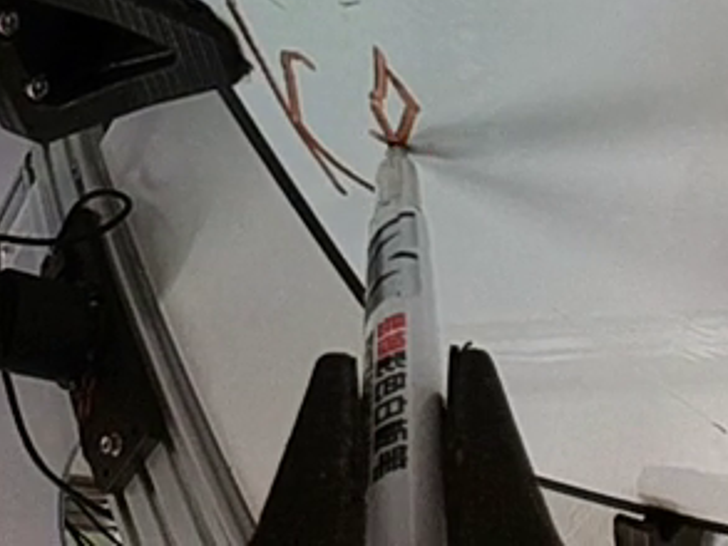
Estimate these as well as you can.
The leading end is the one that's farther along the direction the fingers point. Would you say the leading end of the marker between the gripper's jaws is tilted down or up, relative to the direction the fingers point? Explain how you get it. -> Ends: upper <401, 145>; lower <404, 545>
Axis, lower to upper (right, down, forward): (0.04, -0.53, 0.85)
Fingers: (0.04, -0.74, 0.67)
Result: Down
